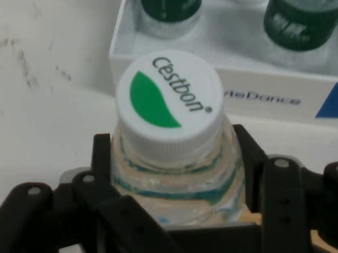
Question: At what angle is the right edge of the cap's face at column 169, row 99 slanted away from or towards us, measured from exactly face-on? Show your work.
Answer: Normal (right, down, forward): x=-0.01, y=-0.49, z=-0.87
Result: 1 degree towards us.

